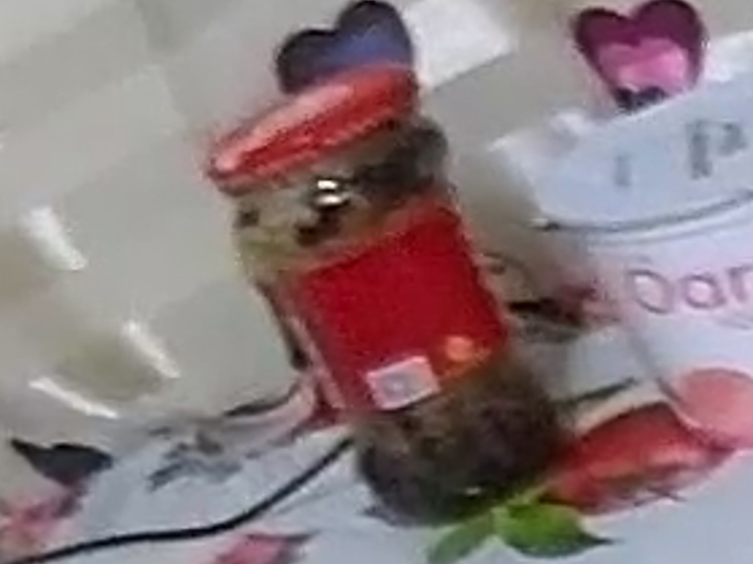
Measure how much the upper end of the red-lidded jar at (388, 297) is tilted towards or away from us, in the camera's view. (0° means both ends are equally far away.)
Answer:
19° towards
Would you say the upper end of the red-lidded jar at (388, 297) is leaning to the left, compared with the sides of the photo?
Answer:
yes
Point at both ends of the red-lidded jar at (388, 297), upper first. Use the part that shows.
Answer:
(293, 92) and (485, 504)
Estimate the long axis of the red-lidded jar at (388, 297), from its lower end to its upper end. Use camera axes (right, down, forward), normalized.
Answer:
[-0.41, -0.86, -0.32]
